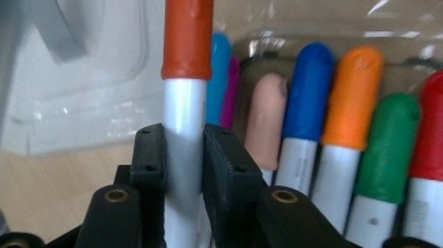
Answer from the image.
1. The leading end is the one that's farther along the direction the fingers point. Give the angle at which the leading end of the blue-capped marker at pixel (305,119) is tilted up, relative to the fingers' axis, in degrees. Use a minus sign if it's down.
71
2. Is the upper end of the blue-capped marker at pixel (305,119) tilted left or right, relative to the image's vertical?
right
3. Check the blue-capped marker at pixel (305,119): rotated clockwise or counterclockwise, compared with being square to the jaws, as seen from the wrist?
clockwise
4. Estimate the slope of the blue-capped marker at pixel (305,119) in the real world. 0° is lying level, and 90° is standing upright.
4°
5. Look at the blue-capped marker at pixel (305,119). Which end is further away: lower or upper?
upper
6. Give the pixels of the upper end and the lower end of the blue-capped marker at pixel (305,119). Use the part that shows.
(319,42) and (291,191)
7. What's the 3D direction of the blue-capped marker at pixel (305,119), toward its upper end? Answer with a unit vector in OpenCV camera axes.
x=0.18, y=-0.98, z=0.10
